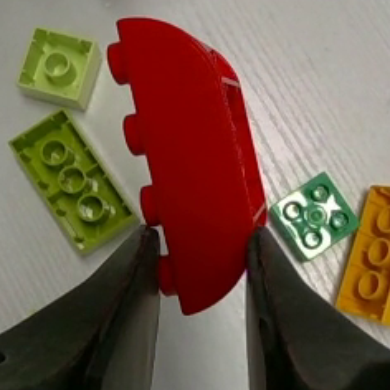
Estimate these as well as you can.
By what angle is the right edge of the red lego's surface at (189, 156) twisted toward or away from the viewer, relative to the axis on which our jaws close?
Toward by 4°.
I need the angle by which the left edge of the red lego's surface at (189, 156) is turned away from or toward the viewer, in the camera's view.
Away by 8°.
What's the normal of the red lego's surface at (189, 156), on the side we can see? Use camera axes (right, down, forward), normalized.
x=-0.13, y=0.04, z=-0.99
